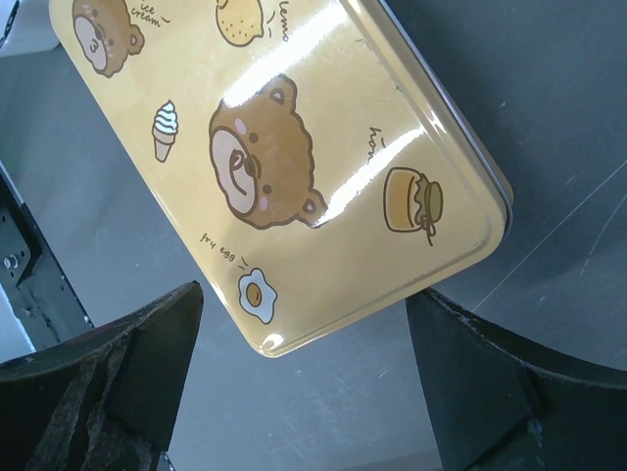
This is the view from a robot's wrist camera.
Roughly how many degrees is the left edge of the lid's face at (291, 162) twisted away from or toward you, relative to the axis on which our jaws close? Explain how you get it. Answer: Normal (right, down, forward): (-0.48, 0.24, -0.84)
Line between the fingertips: (1.00, 0.01, 0.01)
Result: 30 degrees away
